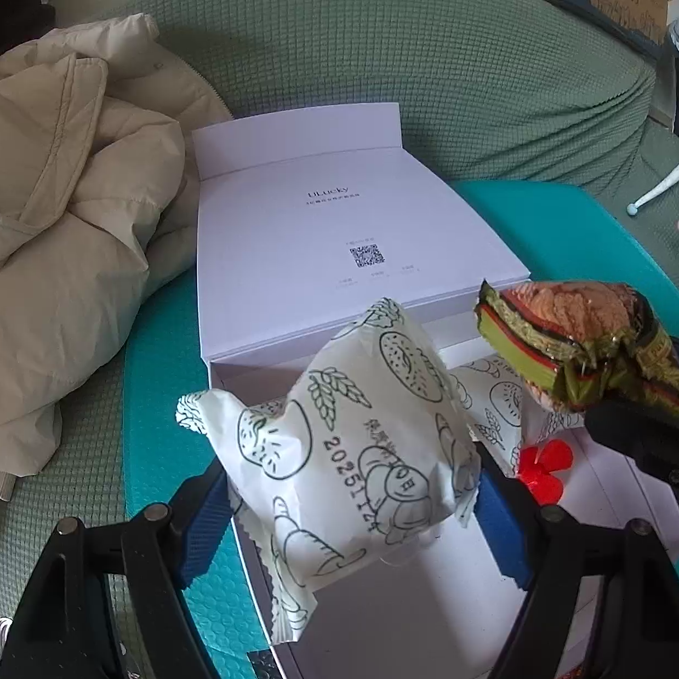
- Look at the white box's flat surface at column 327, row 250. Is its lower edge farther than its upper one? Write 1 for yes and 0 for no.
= 0
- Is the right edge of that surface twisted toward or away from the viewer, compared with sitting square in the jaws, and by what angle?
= 0°
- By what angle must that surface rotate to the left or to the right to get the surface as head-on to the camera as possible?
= turn it 4° to the right
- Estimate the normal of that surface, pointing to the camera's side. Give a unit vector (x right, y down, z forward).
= [-0.02, -0.58, -0.82]
